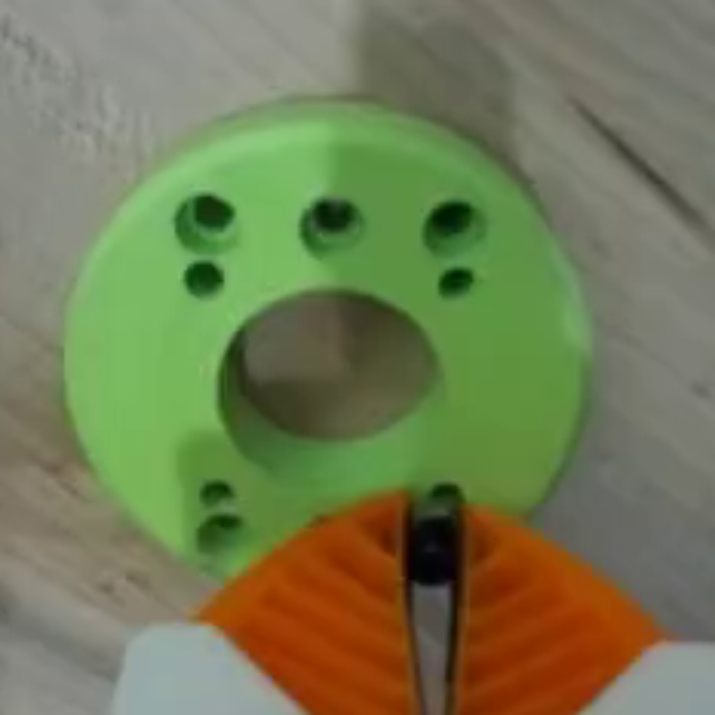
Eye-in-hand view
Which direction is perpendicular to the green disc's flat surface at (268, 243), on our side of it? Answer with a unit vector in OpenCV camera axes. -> [-0.02, 0.41, -0.91]
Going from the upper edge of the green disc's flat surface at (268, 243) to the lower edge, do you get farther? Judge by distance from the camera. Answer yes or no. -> Yes.
